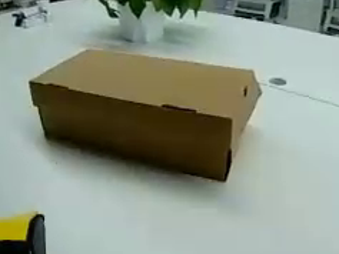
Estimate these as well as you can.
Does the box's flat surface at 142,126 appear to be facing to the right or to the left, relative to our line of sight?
left

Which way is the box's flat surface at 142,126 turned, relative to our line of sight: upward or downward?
down

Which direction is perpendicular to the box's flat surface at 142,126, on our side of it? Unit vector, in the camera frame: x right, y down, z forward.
(-0.38, 0.53, -0.76)

